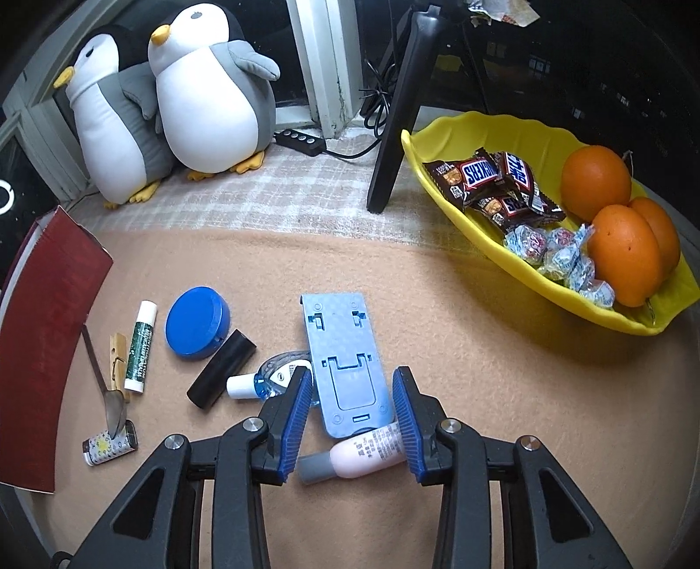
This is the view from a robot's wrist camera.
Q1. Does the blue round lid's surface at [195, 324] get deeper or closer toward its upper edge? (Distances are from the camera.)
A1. deeper

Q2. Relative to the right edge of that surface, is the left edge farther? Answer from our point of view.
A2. yes

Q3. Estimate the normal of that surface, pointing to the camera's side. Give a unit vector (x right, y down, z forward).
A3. [-0.08, -0.49, -0.87]

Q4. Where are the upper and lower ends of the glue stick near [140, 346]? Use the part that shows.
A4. [150, 301] and [133, 391]

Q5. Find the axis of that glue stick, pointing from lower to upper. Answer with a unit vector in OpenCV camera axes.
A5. [-0.06, -0.85, 0.52]

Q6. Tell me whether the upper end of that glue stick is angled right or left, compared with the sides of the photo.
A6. right

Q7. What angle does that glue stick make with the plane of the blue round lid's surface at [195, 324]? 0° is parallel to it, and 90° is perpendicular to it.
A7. 1 degree

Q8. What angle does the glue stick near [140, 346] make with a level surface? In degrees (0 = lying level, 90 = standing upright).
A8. 0 degrees

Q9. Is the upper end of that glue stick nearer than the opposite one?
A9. no

